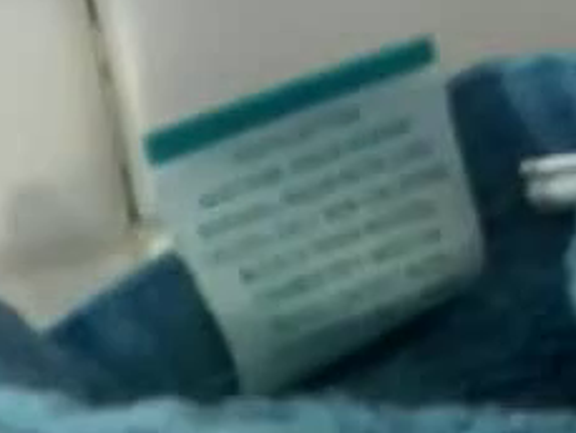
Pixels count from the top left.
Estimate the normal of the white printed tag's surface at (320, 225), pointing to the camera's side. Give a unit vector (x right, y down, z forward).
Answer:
[0.12, -0.06, -0.99]
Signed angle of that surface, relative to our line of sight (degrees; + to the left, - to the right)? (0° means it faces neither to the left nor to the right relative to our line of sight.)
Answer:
-8
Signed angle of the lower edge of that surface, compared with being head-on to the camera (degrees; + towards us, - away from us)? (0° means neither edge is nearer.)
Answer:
3
